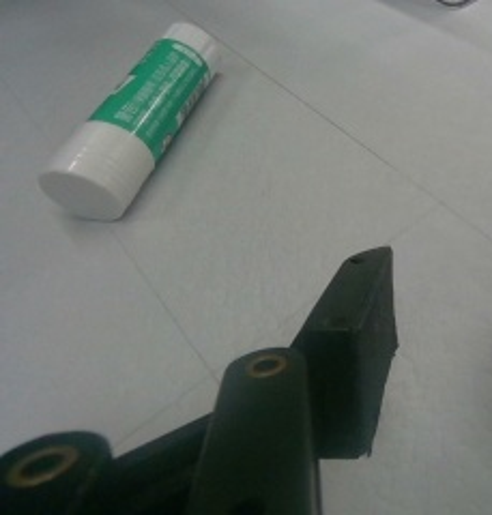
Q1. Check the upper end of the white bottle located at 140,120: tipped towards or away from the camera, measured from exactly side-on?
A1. away from the camera

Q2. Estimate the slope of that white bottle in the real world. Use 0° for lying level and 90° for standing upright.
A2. 0 degrees

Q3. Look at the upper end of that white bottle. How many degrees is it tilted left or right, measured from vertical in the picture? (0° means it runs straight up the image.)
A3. 38 degrees right

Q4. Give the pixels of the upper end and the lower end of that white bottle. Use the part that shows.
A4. 207,34 and 70,211

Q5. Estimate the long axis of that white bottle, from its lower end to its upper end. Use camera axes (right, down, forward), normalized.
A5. (0.33, -0.81, 0.49)

